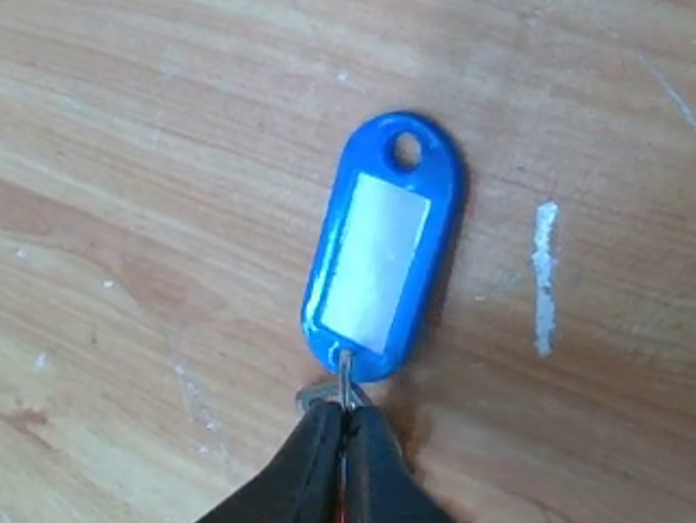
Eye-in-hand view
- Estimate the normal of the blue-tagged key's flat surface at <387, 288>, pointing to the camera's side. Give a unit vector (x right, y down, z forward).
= x=-0.49, y=0.19, z=-0.85
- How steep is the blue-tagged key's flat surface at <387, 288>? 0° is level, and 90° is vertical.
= 7°
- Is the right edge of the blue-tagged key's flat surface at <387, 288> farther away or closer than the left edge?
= Closer
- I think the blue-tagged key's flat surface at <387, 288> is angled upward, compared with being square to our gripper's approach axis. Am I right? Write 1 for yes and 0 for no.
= 1
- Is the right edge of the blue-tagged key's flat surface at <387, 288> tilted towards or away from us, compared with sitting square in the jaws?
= Towards us
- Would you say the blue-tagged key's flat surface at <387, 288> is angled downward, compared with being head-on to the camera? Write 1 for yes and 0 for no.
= 1
